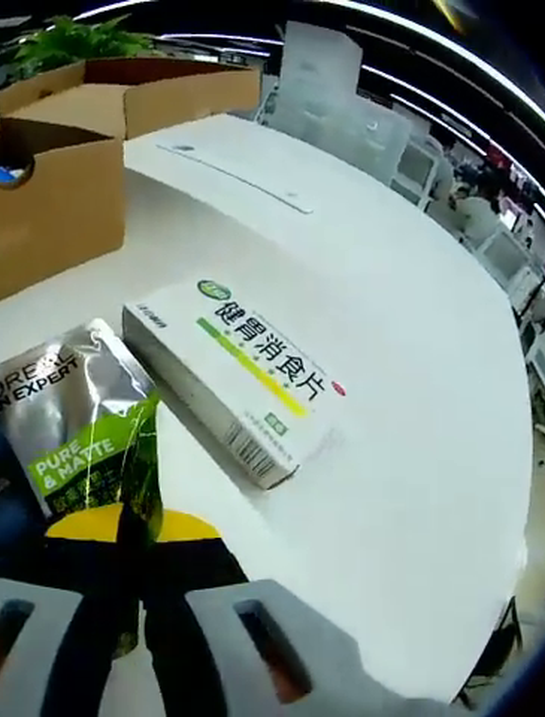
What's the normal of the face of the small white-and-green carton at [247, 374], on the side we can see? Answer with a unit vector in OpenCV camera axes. (0.36, -0.60, -0.71)
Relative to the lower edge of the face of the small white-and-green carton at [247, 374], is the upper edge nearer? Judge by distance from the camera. no
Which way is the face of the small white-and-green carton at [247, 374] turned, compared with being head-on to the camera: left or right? right
